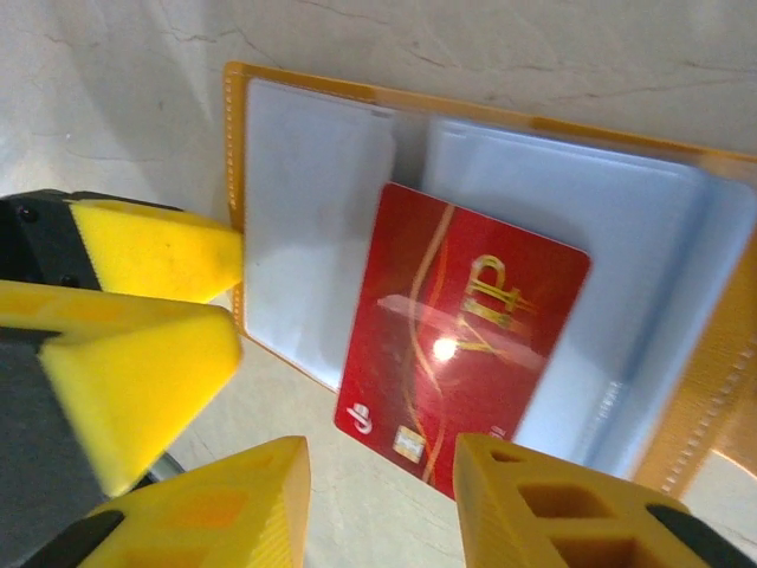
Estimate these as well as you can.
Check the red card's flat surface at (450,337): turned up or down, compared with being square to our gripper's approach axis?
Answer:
Up.
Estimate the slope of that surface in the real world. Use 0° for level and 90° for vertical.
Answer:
3°.
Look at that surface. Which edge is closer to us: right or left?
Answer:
Right.
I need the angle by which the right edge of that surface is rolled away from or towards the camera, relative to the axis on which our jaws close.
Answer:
Towards by 32°.
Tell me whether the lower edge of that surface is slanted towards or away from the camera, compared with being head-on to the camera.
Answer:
Away.
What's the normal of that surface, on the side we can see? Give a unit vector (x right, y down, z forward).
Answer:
(-0.52, 0.27, -0.81)
